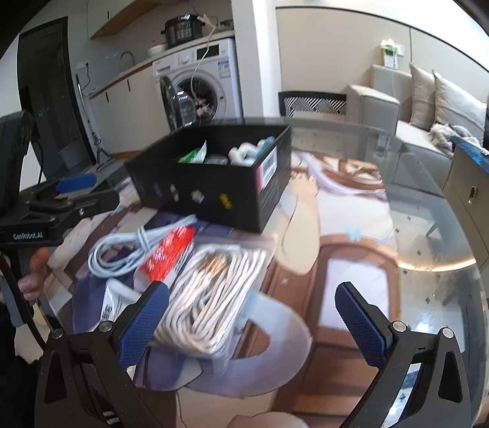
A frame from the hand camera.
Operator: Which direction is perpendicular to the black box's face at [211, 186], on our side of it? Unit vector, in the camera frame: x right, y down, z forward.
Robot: (-0.38, 0.62, -0.68)
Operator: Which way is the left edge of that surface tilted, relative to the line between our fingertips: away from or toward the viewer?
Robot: away
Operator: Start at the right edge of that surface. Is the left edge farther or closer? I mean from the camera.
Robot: farther
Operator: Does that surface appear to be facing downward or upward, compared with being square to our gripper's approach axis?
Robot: down
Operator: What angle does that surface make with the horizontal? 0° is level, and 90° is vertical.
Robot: 90°
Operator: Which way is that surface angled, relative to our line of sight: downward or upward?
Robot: down
